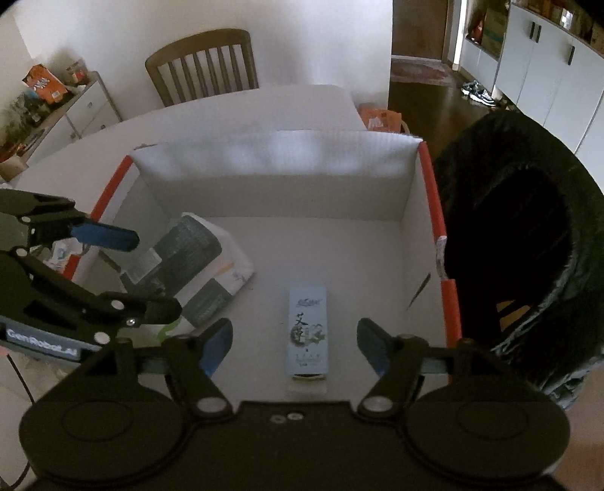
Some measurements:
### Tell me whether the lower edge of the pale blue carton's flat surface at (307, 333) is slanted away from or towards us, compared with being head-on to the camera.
towards

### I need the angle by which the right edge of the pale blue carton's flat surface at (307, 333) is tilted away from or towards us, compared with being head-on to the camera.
6° towards

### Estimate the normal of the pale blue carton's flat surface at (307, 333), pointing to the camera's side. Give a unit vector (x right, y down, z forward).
[-0.12, -0.54, -0.83]

